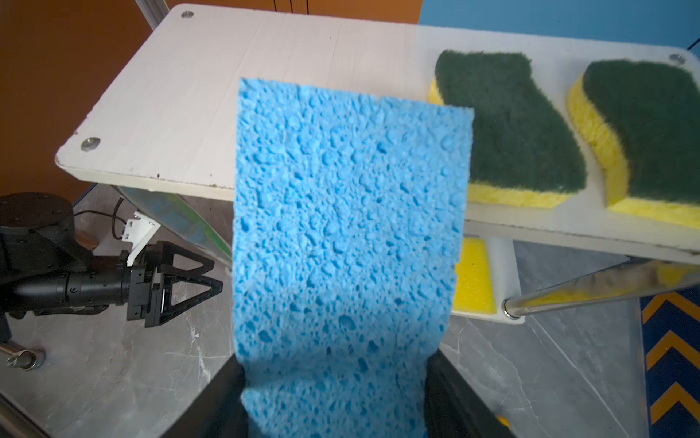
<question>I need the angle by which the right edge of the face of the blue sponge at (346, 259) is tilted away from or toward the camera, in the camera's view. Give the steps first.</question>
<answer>Normal (right, down, forward): x=0.10, y=0.13, z=-0.99
Result: 5 deg away</answer>
